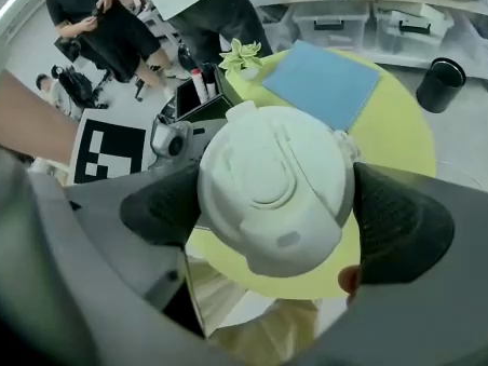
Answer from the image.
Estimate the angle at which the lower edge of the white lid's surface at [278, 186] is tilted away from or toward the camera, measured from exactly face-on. 2° away.
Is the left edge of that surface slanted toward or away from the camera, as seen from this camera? Away.
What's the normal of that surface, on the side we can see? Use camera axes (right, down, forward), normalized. (-0.36, 0.01, -0.93)
